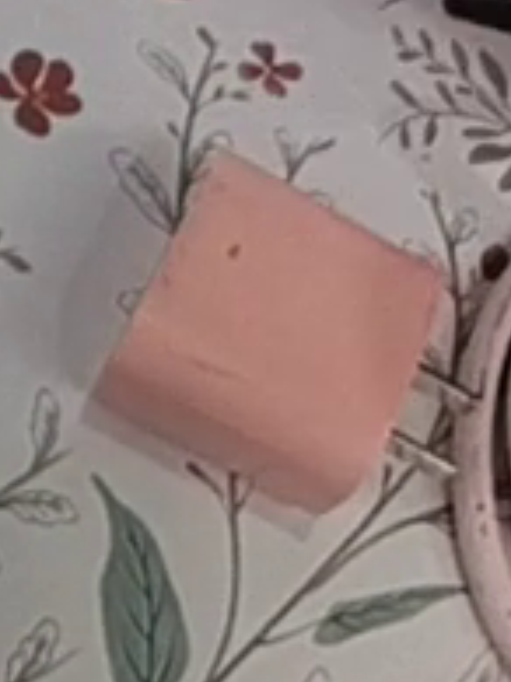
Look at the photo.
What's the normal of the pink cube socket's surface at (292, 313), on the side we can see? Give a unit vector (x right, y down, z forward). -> (0.29, -0.31, -0.91)
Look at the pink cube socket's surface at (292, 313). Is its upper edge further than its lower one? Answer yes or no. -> yes
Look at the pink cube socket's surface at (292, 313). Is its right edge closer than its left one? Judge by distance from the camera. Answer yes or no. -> no
